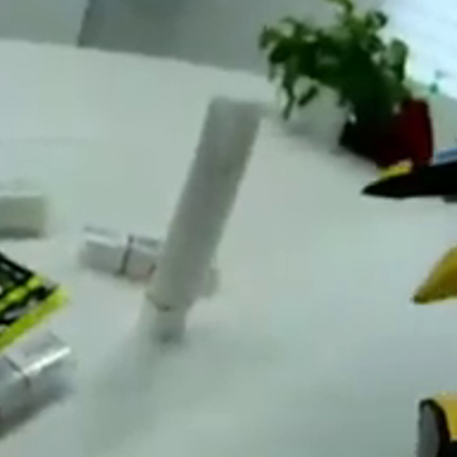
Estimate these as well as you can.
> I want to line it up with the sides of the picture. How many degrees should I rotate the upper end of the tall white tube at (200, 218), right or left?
Turn it left by 19 degrees
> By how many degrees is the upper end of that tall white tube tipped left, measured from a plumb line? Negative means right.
1
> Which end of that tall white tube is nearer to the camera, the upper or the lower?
Upper
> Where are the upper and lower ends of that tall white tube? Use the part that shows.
(241, 97) and (157, 337)
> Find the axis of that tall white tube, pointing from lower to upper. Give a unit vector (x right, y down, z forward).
(0.32, -0.86, -0.40)
